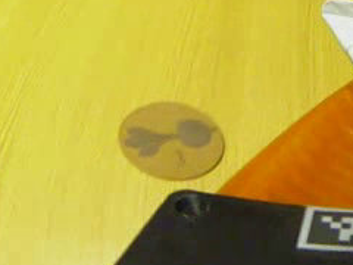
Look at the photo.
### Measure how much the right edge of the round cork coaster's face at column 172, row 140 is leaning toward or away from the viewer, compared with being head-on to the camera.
7° toward the viewer

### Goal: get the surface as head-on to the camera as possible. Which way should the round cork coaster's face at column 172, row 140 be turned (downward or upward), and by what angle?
turn it 26° downward

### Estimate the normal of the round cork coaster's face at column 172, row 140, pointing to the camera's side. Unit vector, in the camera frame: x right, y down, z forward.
x=-0.10, y=-0.46, z=-0.88

